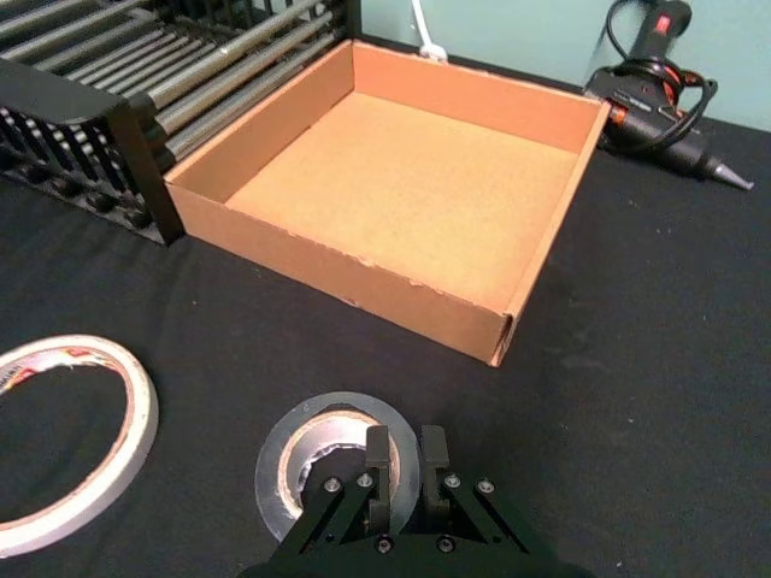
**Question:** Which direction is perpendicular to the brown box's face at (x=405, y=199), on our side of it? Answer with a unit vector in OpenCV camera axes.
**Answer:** (0.00, -0.65, -0.76)

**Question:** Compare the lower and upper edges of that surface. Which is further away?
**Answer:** The upper edge

